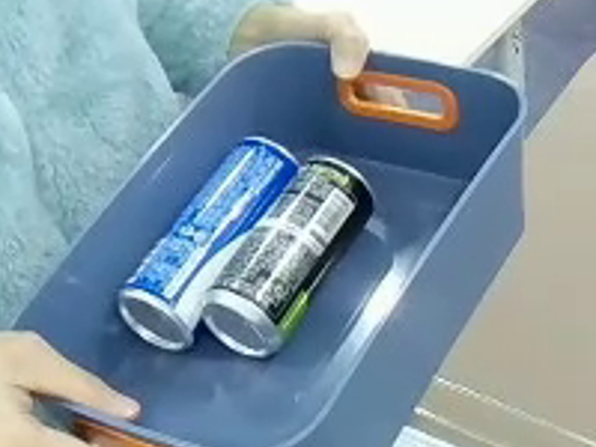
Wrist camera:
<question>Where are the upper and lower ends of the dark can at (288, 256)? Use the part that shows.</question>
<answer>(352, 169) and (225, 344)</answer>
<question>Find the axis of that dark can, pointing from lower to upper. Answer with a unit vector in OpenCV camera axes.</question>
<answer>x=0.49, y=-0.68, z=0.54</answer>
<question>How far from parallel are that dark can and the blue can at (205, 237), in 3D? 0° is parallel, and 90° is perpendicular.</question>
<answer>3°</answer>
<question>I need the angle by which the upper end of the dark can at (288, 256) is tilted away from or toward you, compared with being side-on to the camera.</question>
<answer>31° away from me</answer>
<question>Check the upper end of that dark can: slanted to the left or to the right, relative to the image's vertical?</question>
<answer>to the right</answer>
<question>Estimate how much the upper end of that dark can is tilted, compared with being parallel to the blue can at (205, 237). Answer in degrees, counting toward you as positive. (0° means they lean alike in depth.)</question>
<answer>-3</answer>
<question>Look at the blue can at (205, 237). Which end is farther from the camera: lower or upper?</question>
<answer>the upper end</answer>
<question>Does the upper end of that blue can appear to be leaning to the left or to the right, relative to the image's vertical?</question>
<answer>to the right</answer>
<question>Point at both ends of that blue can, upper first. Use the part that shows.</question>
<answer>(276, 143) and (136, 334)</answer>
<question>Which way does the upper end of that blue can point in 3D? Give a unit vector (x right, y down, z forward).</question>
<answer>x=0.49, y=-0.71, z=0.49</answer>
